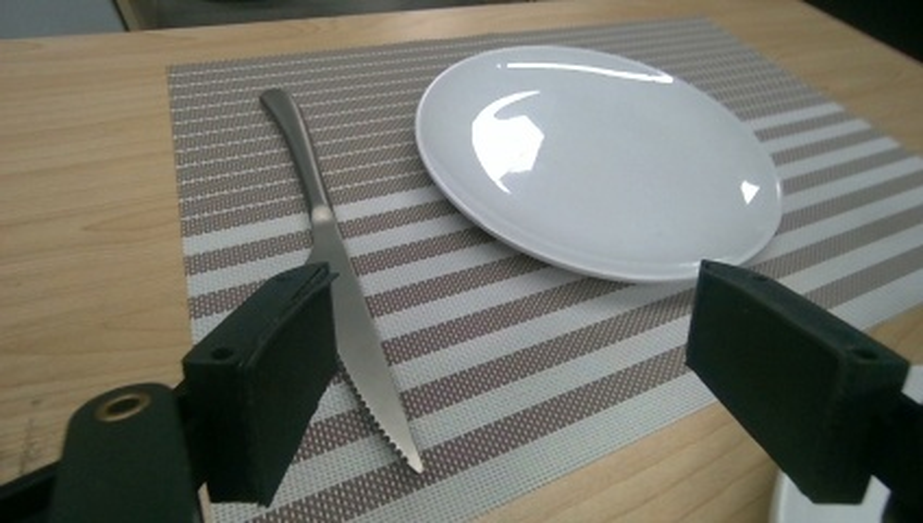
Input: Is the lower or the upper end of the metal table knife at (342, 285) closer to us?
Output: the lower end
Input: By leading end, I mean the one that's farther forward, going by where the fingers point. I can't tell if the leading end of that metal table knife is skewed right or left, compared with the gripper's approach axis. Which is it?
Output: left
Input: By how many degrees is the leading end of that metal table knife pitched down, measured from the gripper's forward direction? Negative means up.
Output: -36
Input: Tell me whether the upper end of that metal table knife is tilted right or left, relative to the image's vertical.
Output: left
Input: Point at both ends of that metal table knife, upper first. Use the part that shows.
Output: (280, 87) and (404, 479)
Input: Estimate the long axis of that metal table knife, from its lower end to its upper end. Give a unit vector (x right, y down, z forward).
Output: (-0.38, -0.74, 0.55)
